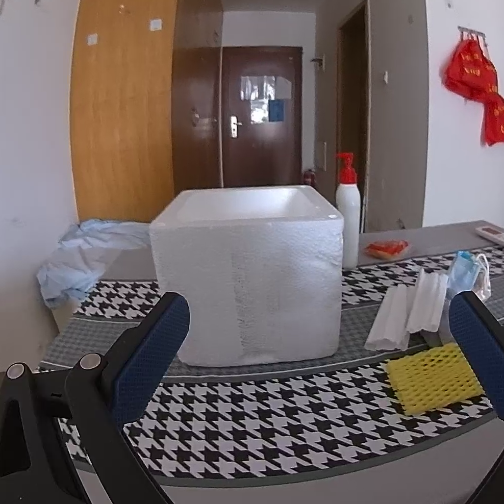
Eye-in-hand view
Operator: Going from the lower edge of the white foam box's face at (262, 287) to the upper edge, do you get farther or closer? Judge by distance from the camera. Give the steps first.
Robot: Normal (right, down, forward): [0.03, 0.38, -0.93]
Result: closer
